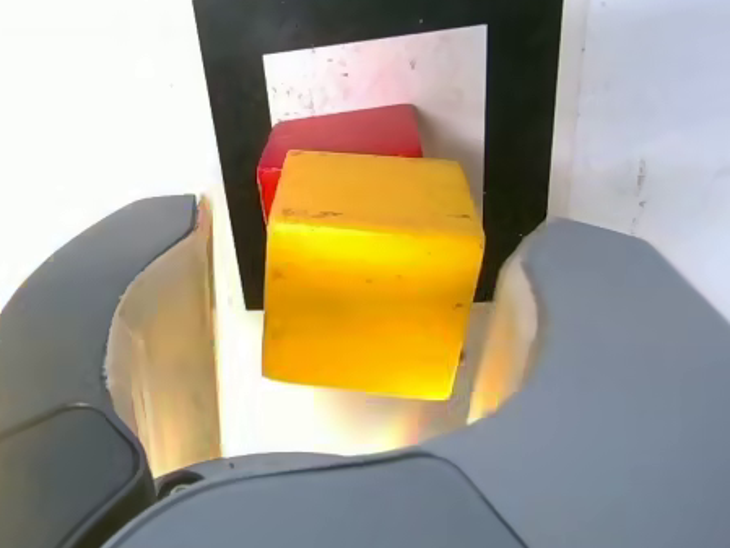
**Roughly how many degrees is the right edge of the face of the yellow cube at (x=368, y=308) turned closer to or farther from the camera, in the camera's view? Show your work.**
Normal (right, down, forward): [0.00, 0.47, -0.88]
Result: 0°

